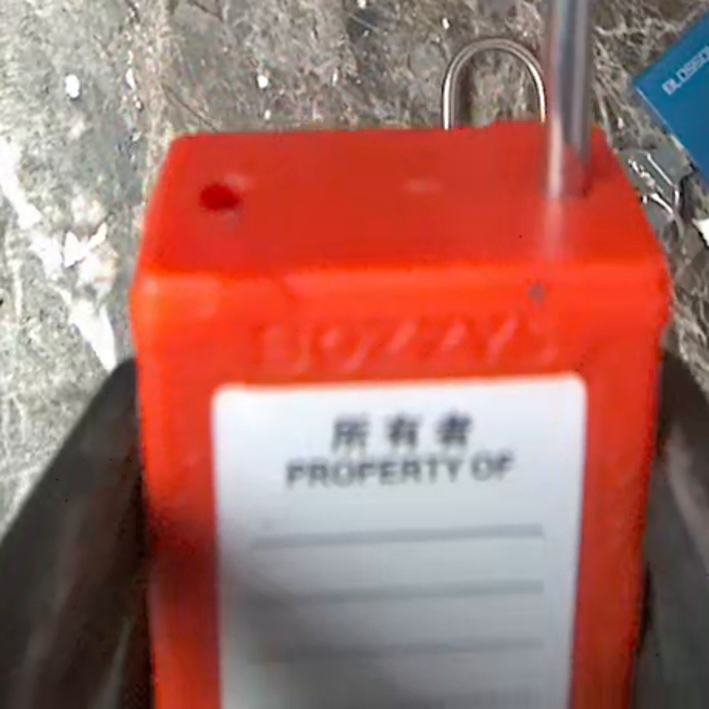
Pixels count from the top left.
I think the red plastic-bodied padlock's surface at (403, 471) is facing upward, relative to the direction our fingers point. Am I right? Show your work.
Normal (right, down, forward): [0.04, 0.62, -0.78]
Fingers: [0.01, -0.80, 0.61]
Result: yes
